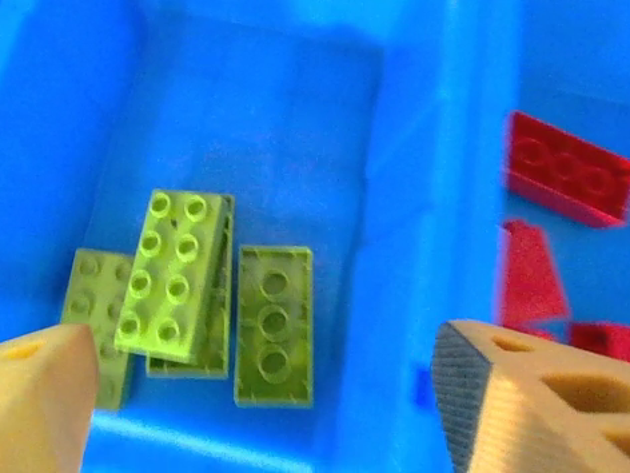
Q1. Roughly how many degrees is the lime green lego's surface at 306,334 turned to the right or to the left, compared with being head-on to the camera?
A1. 7° to the right.

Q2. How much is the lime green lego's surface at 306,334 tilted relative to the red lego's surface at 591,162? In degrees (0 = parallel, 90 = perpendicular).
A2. 7°.

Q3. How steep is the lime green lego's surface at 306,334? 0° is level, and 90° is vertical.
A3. 2°.

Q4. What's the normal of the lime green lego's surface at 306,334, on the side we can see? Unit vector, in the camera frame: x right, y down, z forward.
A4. [0.14, -0.19, -0.97]

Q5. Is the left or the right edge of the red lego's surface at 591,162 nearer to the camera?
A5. The left edge.

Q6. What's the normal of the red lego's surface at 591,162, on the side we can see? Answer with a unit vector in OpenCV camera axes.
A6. [0.12, -0.06, -0.99]

